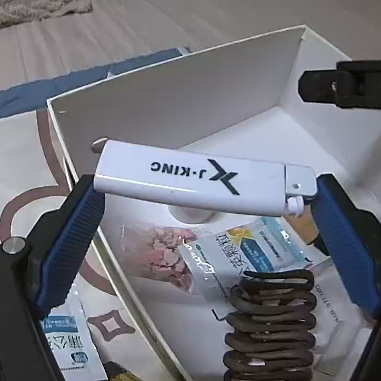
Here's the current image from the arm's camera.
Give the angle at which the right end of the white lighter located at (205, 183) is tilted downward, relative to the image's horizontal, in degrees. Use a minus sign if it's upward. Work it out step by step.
Ends: right (316, 193); left (96, 165)
Result: 7
